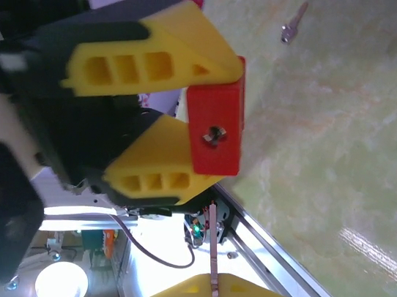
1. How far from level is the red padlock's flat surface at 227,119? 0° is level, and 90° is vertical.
60°
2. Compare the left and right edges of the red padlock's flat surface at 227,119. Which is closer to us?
Right
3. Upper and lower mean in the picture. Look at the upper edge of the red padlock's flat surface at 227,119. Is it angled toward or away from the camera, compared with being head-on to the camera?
Toward
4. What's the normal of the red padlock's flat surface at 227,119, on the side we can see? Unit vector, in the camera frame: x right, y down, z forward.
[-0.21, 0.53, -0.82]
